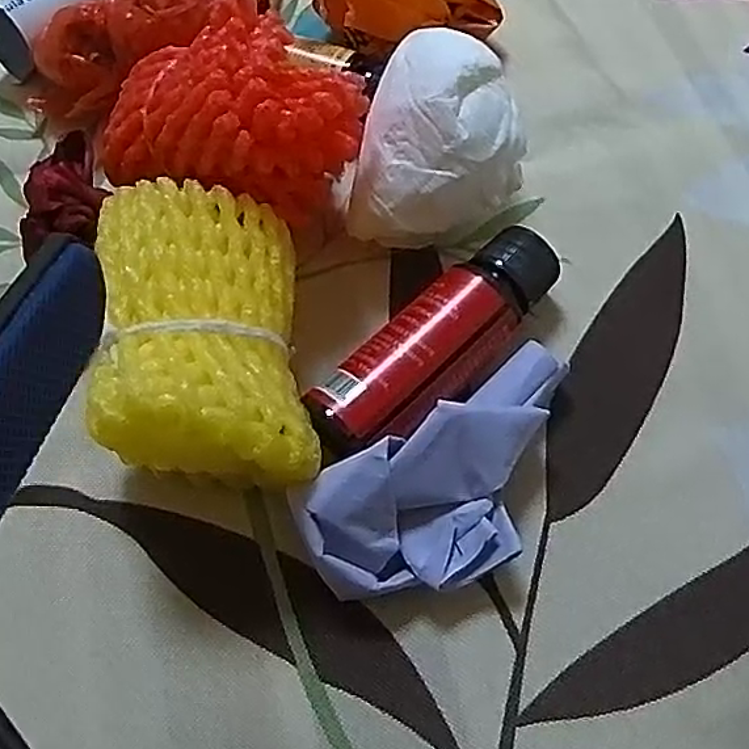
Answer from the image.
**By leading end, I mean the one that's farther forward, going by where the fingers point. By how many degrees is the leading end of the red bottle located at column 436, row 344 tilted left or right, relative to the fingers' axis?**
right by 45 degrees

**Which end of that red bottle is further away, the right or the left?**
right

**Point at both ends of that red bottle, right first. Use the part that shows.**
column 543, row 240 and column 325, row 444

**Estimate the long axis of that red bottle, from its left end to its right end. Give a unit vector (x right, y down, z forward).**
[0.70, -0.65, 0.29]

